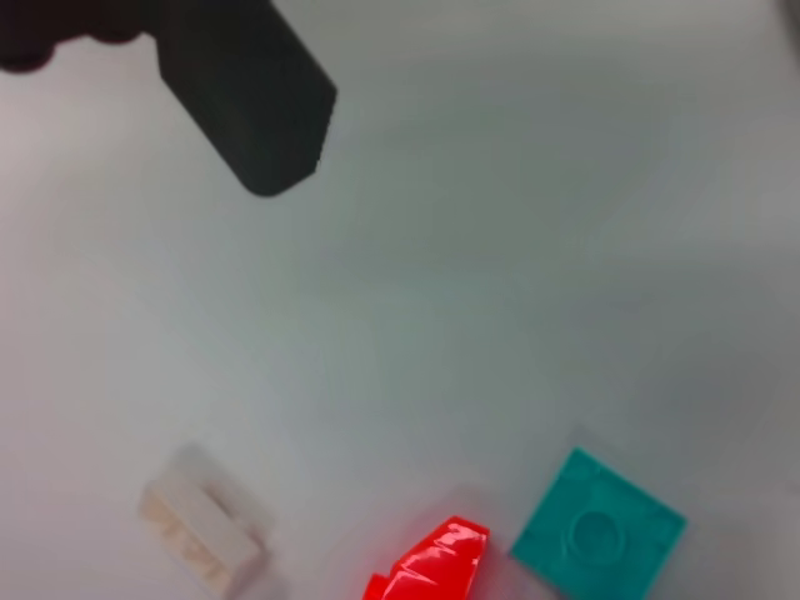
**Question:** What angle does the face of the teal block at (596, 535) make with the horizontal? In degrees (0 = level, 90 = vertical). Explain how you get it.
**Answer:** Normal (right, down, forward): x=0.00, y=-0.34, z=-0.94
Up: x=-0.02, y=-0.35, z=-0.94
Result: 2 deg

